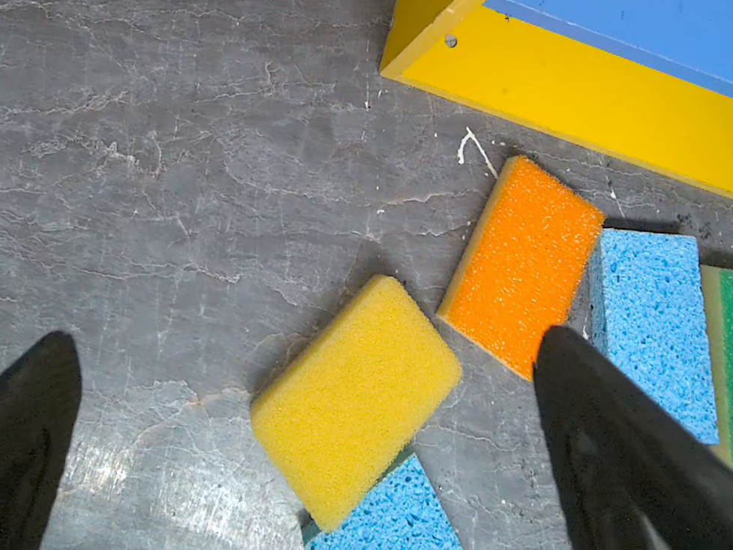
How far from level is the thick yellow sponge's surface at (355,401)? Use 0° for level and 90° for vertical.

1°.

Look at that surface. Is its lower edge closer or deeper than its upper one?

Deeper.

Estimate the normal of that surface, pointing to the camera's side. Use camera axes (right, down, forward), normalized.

(0.26, 0.07, -0.96)

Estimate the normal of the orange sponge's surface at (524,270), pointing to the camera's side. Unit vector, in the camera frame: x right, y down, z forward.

(0.25, 0.09, -0.96)

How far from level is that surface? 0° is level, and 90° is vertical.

1°.

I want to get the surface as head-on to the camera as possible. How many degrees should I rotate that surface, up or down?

Turn it 4° up.

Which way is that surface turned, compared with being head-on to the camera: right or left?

Right.

